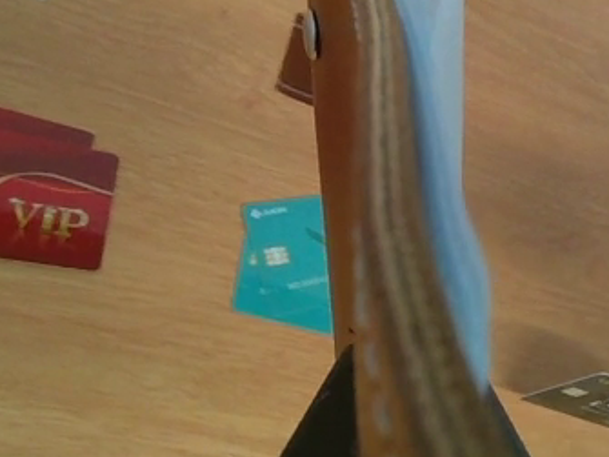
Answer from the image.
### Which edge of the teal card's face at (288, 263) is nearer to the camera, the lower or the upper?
the lower edge

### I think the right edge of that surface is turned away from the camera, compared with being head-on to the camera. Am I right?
yes

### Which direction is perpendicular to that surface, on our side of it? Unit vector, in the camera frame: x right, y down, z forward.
x=0.42, y=-0.37, z=-0.83

